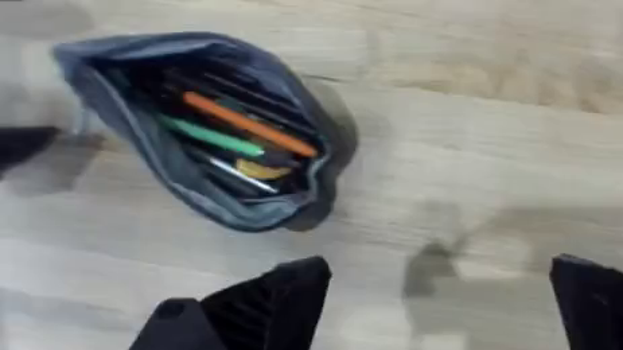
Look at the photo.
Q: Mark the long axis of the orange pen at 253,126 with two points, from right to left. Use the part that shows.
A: 316,155 and 182,95
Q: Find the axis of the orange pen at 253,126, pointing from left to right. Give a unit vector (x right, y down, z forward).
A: (0.85, 0.38, -0.35)
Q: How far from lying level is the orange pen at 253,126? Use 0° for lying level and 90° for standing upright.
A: 0°
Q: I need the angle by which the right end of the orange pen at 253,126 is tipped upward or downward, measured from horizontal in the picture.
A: down by 24°
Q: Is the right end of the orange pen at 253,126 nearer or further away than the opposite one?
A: nearer
